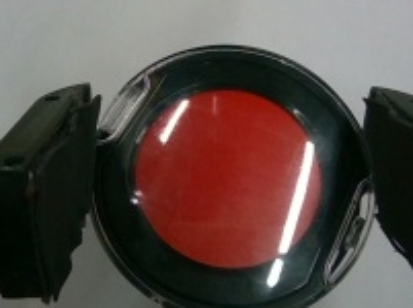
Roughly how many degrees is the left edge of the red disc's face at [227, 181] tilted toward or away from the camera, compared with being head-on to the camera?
7 degrees toward
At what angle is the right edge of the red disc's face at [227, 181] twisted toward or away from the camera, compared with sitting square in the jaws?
2 degrees away
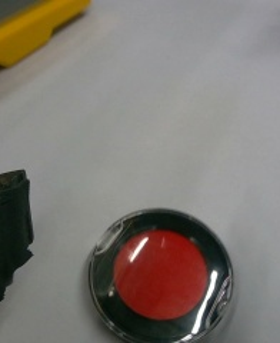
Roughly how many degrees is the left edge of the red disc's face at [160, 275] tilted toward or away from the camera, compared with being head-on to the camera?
6 degrees toward
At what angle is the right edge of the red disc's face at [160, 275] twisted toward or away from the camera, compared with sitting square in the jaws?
5 degrees away
